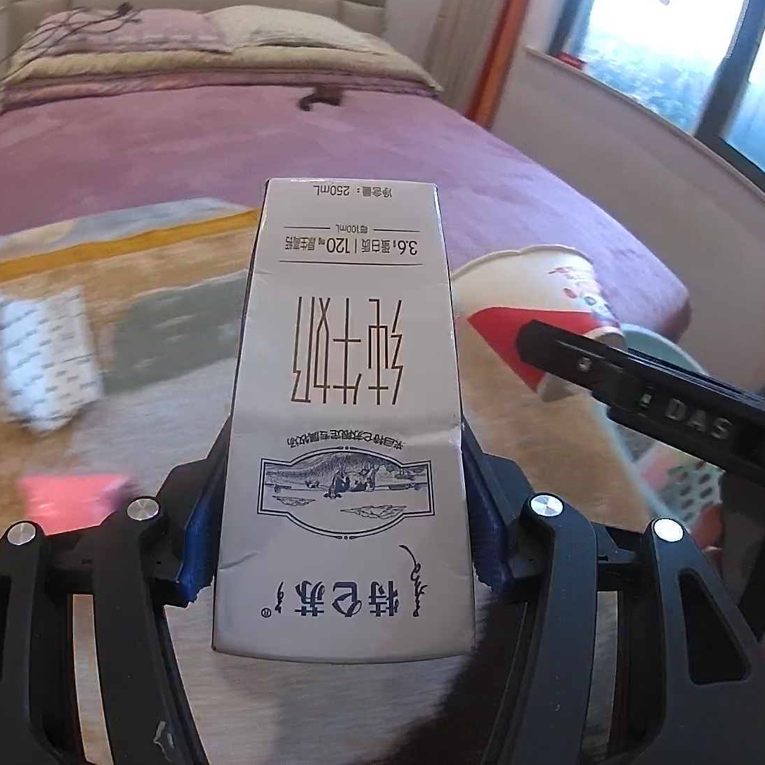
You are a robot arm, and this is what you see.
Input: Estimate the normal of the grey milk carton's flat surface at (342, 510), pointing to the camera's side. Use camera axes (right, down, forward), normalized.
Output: (0.11, -0.42, -0.90)
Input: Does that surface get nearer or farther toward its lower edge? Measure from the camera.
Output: nearer
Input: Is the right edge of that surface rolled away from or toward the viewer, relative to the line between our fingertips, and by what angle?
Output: away from the viewer by 2°
